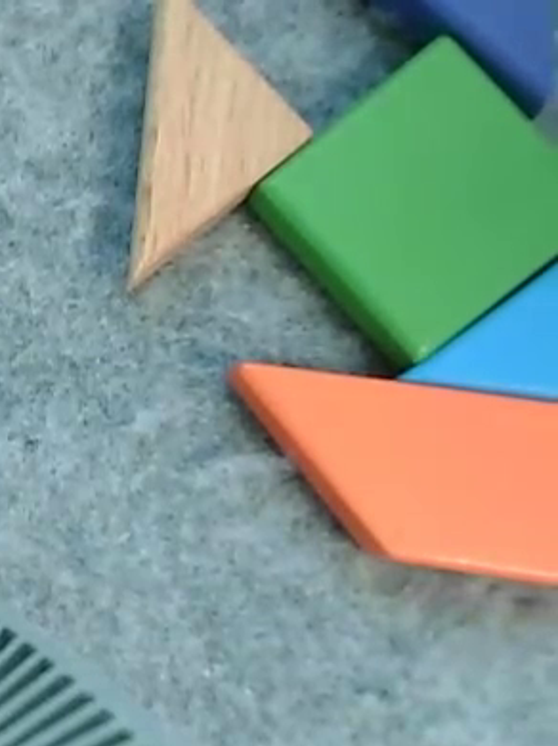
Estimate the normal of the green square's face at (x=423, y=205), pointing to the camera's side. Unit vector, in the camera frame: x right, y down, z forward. (0.23, -0.18, -0.96)
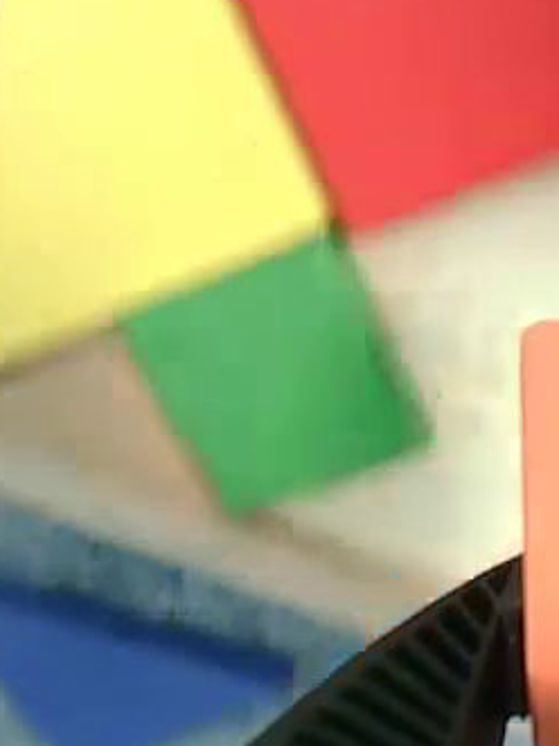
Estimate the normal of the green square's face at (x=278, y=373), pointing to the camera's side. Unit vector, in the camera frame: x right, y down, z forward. (-0.34, 0.35, -0.88)
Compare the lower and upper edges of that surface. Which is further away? lower
